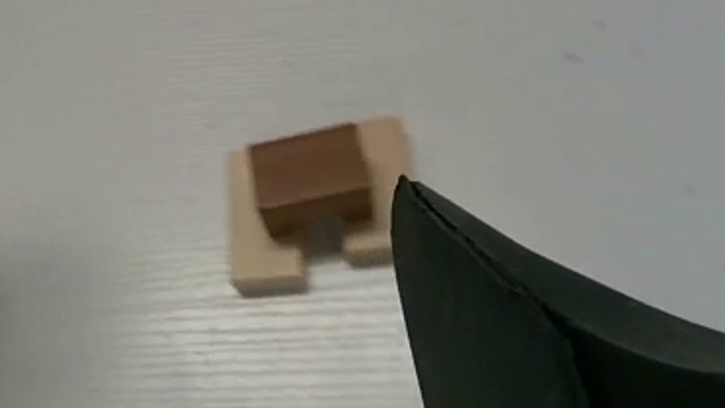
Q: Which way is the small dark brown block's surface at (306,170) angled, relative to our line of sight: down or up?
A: up
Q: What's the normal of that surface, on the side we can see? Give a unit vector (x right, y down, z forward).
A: (-0.07, -0.35, -0.93)
